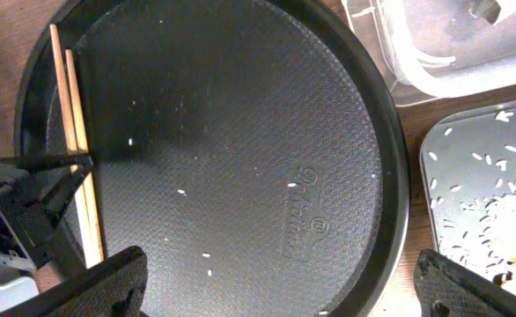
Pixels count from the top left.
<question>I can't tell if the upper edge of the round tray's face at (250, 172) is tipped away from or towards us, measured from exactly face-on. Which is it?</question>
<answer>towards us</answer>
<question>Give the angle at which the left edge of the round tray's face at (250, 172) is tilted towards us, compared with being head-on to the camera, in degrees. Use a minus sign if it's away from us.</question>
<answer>-21</answer>
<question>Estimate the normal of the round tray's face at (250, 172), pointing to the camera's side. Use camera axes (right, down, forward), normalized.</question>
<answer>[-0.33, 0.17, -0.93]</answer>
